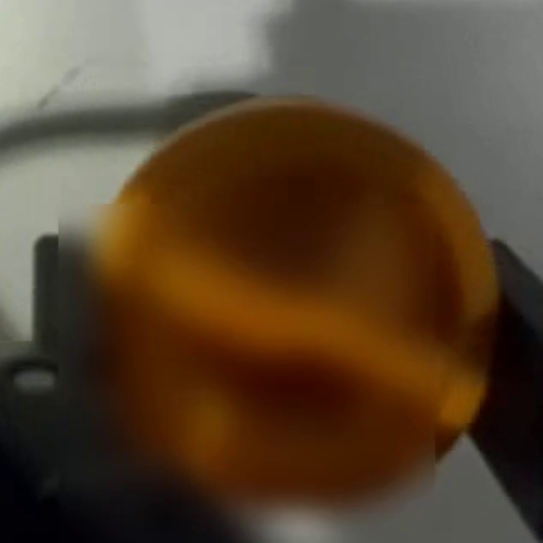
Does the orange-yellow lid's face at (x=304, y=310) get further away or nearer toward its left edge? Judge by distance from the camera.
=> Nearer
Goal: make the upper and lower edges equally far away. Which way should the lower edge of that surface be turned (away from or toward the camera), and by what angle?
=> Turn it 1 deg away from the camera
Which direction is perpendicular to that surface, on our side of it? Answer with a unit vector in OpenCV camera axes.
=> (0.21, -0.05, -0.98)
